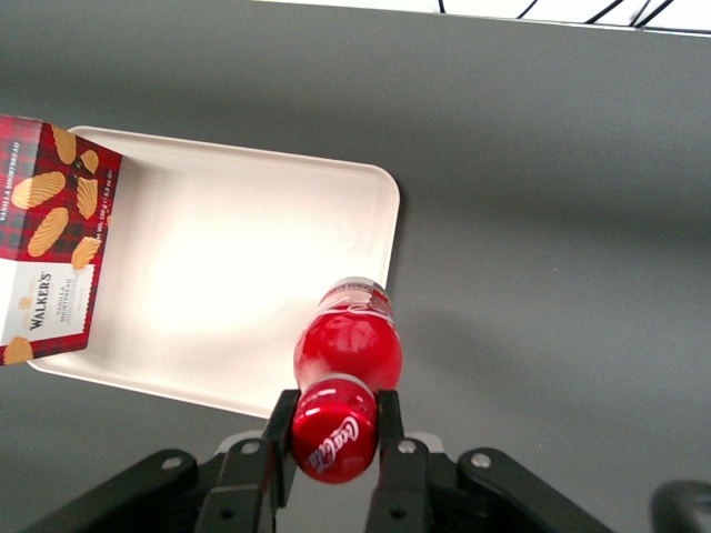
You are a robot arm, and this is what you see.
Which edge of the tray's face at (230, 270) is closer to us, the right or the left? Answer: Right.
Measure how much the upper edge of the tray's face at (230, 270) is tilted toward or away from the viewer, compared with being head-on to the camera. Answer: Away by 1 degree.
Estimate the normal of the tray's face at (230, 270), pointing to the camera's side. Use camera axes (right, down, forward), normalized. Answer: x=-0.10, y=-0.03, z=-0.99
